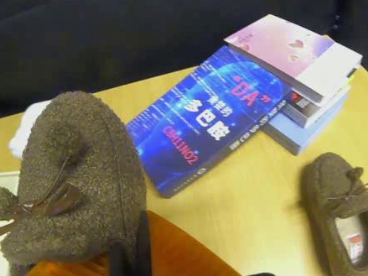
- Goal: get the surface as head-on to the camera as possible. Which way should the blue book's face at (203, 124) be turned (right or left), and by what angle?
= turn it right by 19 degrees
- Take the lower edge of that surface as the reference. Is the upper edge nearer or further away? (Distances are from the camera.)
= further away
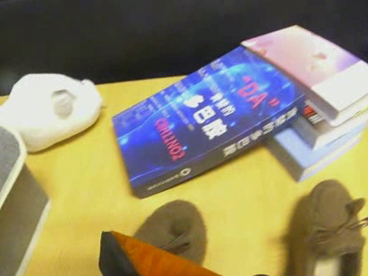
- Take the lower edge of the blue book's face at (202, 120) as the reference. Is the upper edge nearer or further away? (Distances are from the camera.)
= further away
